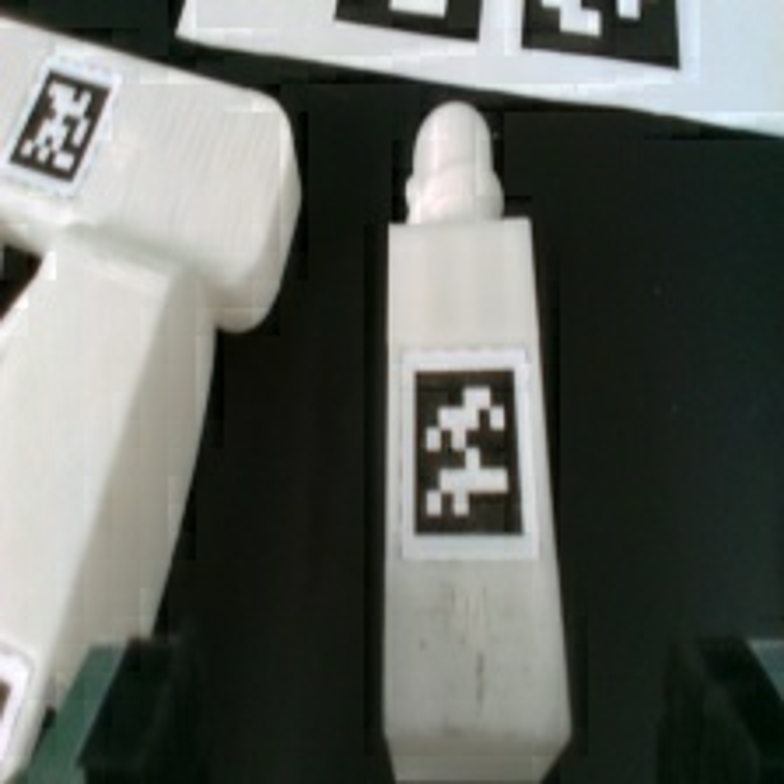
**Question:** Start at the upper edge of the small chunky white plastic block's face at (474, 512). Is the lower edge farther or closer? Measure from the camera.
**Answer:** Closer

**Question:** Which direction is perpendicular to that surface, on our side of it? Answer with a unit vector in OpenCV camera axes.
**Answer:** (-0.05, -0.51, -0.86)

